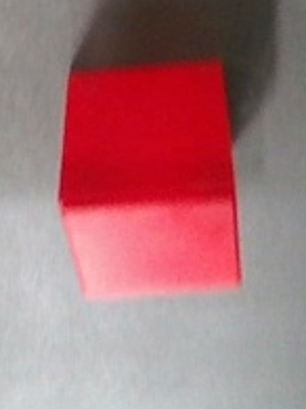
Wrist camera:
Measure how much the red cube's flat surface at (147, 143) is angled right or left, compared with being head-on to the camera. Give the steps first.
Normal (right, down, forward): [-0.10, -0.51, -0.85]
Result: 7° left.

